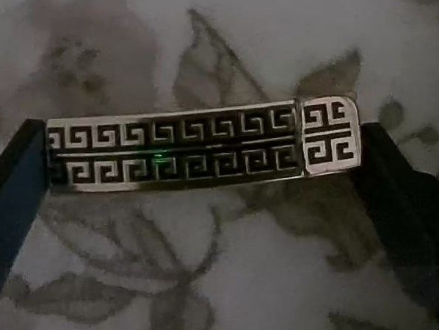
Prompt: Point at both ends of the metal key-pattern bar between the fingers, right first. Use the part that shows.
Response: (361,129) and (45,157)

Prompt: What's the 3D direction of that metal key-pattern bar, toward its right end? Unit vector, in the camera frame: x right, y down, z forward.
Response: (1.00, -0.09, -0.02)

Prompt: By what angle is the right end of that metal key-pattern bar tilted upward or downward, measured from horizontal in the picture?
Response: 5 deg up

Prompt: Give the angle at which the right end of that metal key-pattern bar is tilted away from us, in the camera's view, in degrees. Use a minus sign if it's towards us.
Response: -4

